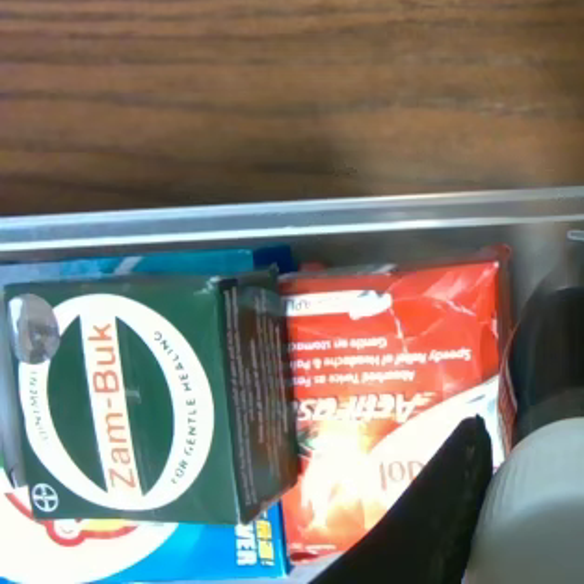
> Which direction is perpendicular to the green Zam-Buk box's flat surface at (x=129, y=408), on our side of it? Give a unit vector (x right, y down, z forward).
(-0.53, 0.17, -0.83)
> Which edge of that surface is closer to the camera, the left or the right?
The right edge
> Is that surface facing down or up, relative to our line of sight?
Down
